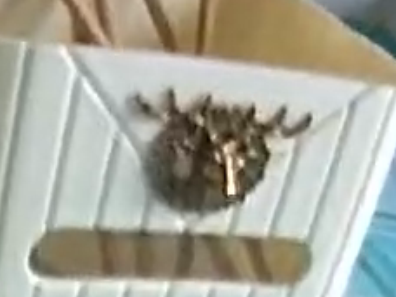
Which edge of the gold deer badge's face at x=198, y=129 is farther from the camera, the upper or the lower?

Lower

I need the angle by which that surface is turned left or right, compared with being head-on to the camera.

24 deg right

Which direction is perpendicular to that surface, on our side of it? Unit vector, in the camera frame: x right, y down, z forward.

x=0.37, y=0.43, z=-0.83

